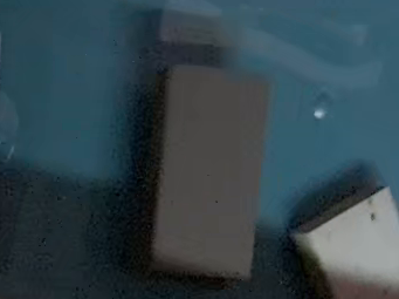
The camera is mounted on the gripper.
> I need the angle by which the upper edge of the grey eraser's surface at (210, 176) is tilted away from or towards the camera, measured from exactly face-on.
Away from the camera by 3 degrees
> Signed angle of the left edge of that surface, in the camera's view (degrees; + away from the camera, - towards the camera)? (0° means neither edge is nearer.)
-24
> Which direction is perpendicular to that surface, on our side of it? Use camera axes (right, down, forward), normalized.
x=0.40, y=-0.08, z=-0.91
